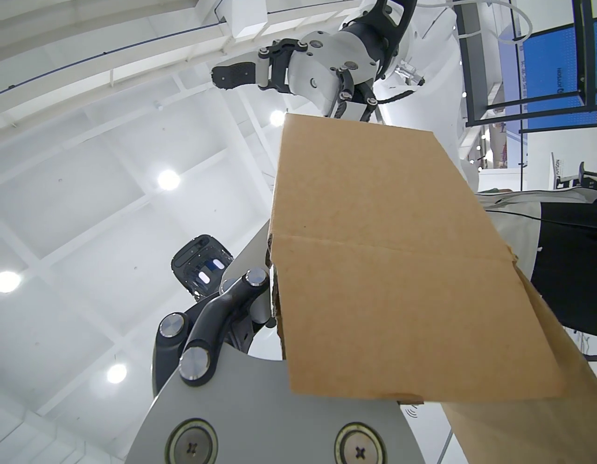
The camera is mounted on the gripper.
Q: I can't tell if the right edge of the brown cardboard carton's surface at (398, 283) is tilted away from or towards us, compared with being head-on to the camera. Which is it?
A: Away
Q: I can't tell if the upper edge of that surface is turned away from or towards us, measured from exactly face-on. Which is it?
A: Away
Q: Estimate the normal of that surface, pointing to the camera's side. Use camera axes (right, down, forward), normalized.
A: (0.08, -0.52, -0.85)
